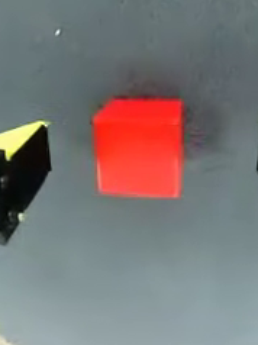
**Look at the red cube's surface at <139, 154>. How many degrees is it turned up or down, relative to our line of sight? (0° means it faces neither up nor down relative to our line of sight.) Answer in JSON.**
{"direction": "down", "degrees": 24}

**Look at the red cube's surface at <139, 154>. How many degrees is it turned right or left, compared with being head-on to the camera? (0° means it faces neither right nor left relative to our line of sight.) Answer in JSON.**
{"direction": "left", "degrees": 9}

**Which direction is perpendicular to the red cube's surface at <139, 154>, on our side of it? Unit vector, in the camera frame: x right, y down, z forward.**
[-0.17, 0.46, -0.87]

